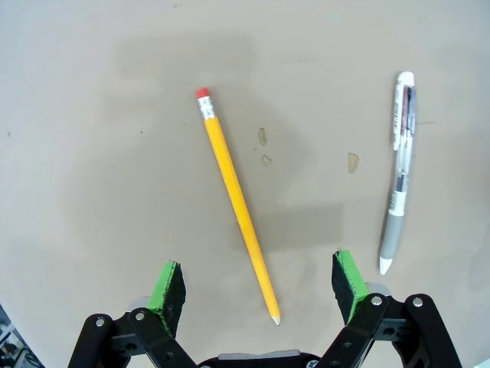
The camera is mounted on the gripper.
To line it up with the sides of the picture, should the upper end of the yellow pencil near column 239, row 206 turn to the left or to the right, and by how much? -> Turn it to the right by 19 deg.
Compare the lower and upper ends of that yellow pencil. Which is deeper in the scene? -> The lower end.
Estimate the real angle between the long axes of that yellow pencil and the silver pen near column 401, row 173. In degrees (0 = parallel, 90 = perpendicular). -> 14 deg.
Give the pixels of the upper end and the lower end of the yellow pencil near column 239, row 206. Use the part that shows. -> column 200, row 88 and column 280, row 324
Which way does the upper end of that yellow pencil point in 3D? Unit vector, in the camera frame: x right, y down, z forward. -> (-0.29, -0.90, -0.31)
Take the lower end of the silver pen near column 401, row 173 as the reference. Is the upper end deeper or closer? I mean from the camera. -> Closer.
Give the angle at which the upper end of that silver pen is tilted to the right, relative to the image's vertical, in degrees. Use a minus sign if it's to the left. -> 6
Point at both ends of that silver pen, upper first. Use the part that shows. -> column 404, row 71 and column 384, row 274
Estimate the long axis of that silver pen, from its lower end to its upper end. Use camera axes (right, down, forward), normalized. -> (-0.05, -0.95, -0.30)
